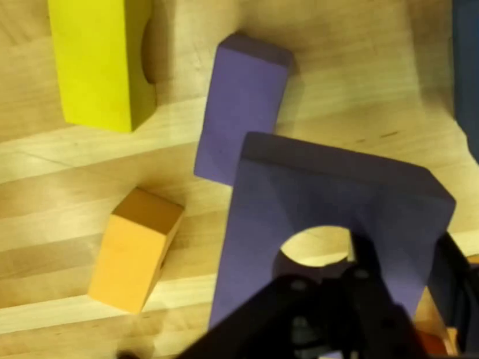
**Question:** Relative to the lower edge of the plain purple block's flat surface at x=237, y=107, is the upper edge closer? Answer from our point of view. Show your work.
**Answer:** Normal (right, down, forward): [-0.17, 0.46, -0.87]
Result: yes

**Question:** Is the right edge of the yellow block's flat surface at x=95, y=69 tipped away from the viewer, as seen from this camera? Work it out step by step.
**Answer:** Normal (right, down, forward): [-0.21, 0.46, -0.86]
Result: no

